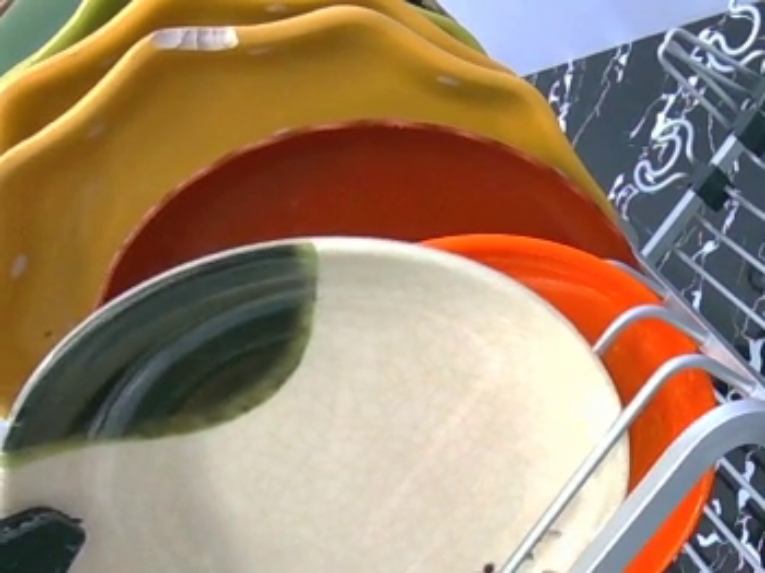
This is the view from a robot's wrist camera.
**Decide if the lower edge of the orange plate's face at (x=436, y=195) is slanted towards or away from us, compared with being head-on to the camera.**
Away from us

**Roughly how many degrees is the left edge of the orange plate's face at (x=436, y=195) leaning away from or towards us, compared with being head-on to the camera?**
Towards us by 6°

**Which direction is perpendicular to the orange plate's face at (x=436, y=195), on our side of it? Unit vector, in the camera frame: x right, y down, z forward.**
(0.06, 0.37, -0.93)

